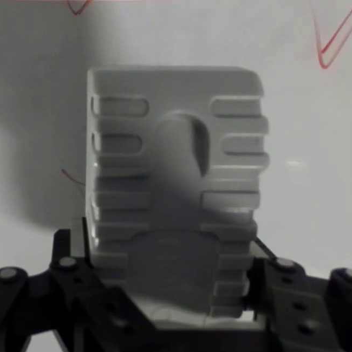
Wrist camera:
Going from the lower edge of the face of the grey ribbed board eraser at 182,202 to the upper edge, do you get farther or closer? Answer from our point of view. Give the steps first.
Normal (right, down, forward): [0.23, 0.18, -0.96]
Result: Closer.
